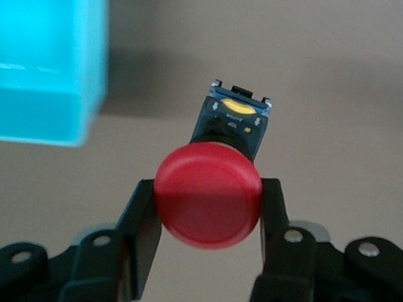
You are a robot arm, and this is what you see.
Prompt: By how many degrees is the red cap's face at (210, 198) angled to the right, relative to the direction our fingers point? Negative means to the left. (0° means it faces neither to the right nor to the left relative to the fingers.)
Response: -1

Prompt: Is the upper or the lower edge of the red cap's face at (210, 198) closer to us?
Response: the upper edge

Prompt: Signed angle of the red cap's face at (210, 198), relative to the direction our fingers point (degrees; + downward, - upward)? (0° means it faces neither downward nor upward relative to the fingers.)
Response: 7

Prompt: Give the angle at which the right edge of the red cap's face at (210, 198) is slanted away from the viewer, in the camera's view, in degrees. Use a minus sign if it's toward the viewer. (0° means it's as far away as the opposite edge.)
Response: -5

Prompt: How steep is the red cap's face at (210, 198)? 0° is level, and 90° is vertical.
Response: 3°

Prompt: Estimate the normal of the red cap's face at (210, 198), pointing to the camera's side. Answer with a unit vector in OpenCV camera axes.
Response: x=-0.09, y=0.44, z=-0.90

